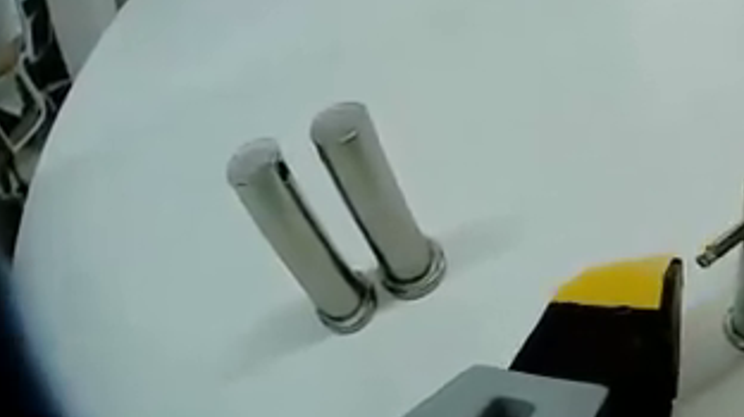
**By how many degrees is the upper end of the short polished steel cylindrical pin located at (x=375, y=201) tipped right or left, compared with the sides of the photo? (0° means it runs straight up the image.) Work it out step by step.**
Ends: upper (x=330, y=107); lower (x=430, y=290)
Result: 29 degrees left.

